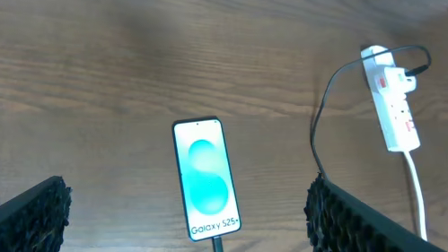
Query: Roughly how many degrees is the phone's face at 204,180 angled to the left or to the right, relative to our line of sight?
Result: right by 19 degrees
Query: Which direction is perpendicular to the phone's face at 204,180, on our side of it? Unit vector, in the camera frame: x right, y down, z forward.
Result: [0.38, -0.20, -0.90]
